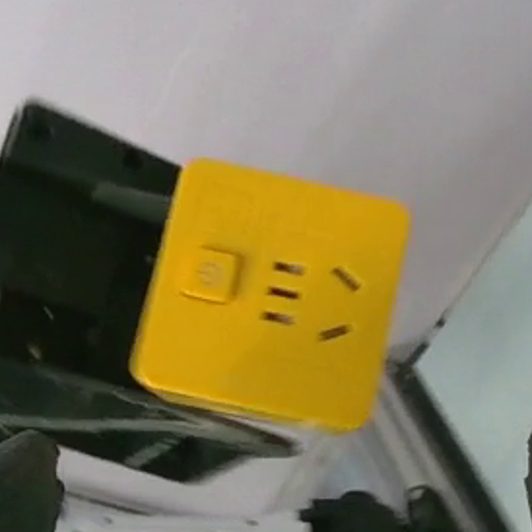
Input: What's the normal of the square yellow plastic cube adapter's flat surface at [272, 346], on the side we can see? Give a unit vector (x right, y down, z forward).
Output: x=-0.02, y=-0.23, z=-0.97
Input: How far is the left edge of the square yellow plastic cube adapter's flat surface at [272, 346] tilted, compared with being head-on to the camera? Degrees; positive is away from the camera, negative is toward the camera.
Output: 1
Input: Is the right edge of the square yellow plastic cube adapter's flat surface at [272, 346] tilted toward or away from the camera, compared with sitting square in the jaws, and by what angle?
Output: Away from the camera by 1°
